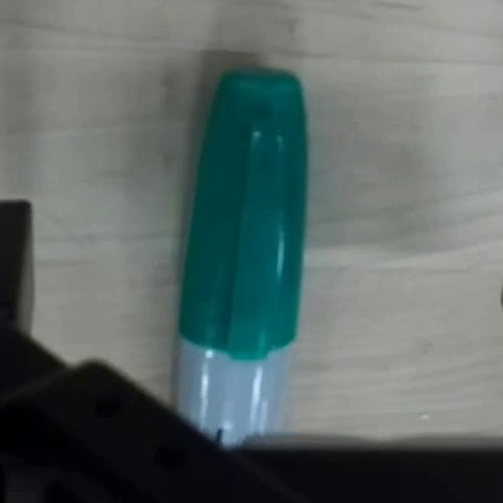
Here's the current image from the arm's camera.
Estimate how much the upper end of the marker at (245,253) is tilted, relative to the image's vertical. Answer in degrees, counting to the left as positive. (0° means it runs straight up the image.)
-5
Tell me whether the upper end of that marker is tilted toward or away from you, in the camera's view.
Toward me.
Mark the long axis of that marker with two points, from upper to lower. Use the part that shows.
(262,69) and (228,445)
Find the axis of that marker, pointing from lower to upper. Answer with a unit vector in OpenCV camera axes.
[0.10, -0.93, -0.36]
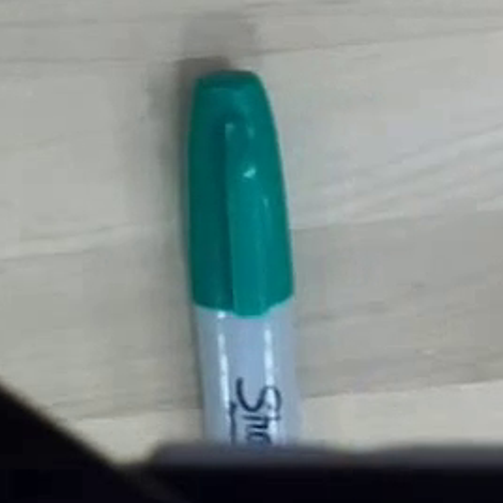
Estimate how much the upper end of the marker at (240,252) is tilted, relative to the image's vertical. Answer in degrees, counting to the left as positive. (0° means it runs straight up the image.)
4
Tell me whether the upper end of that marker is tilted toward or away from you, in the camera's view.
Toward me.
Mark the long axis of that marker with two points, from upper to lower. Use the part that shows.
(226,70) and (253,443)
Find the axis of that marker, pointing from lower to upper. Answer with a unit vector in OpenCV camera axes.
[-0.05, -0.90, -0.42]
